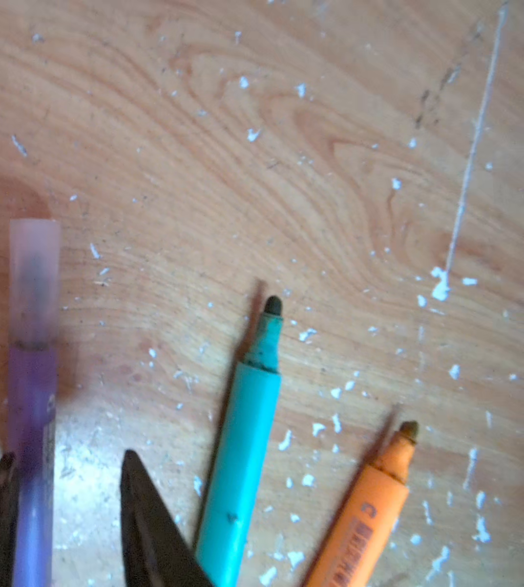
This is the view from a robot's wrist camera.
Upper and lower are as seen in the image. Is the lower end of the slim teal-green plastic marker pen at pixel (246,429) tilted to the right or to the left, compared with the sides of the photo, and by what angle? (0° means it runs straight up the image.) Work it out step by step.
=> Ends: lower (213,584); upper (274,295)
Result: 12° left
